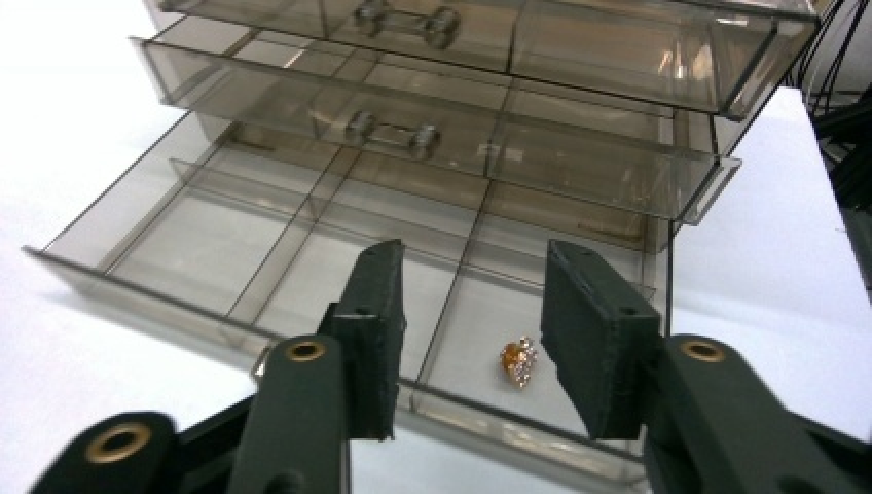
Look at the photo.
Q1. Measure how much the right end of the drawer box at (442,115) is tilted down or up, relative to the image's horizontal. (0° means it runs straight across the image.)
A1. down by 13°

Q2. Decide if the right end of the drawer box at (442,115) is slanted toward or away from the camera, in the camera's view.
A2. toward

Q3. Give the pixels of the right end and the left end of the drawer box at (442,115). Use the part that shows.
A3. (729,180) and (138,49)

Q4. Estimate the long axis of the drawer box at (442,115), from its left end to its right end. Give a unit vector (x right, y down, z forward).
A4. (0.95, 0.26, -0.16)

